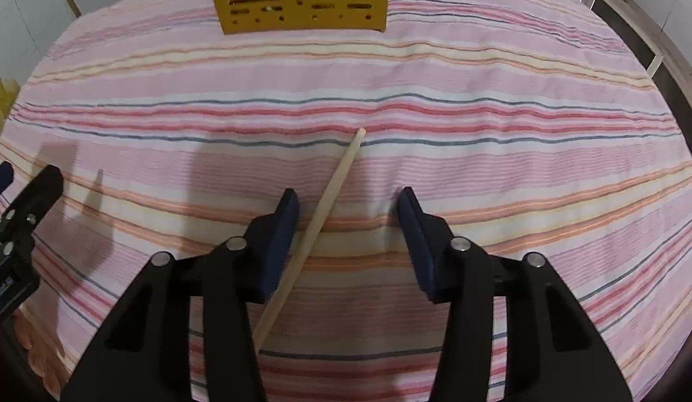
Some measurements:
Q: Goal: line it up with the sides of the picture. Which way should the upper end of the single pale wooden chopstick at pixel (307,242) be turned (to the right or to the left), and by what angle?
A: turn it 26 deg left
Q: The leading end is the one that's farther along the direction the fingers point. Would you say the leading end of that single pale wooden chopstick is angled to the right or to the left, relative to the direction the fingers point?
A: right
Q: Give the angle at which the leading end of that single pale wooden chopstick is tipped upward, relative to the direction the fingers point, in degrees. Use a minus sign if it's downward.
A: 39
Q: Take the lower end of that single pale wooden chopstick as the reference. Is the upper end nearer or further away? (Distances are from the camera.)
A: further away
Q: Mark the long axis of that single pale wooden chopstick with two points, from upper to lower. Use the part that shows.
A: (362,127) and (251,352)
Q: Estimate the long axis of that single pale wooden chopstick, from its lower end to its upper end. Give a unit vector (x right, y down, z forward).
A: [0.39, -0.87, 0.32]
